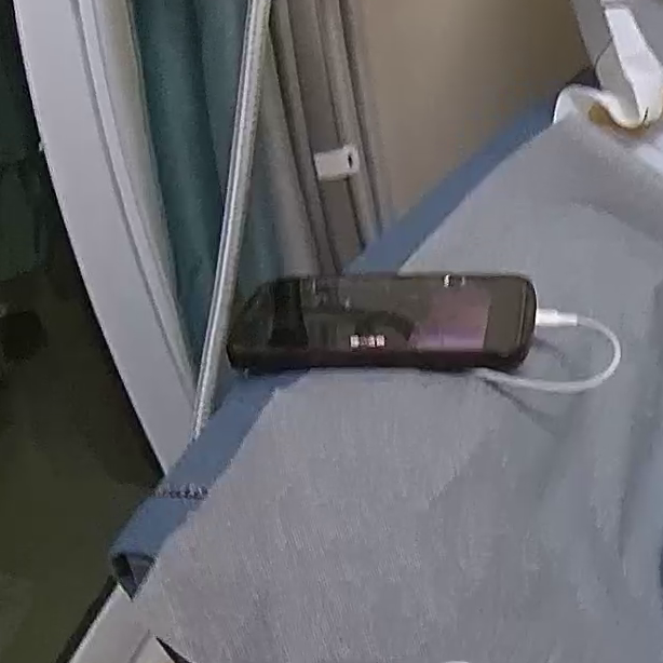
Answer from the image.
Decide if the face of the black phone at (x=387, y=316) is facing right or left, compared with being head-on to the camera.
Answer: left
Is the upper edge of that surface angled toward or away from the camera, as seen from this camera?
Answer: away
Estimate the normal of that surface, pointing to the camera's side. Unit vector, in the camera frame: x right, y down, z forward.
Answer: [-0.14, -0.82, -0.55]
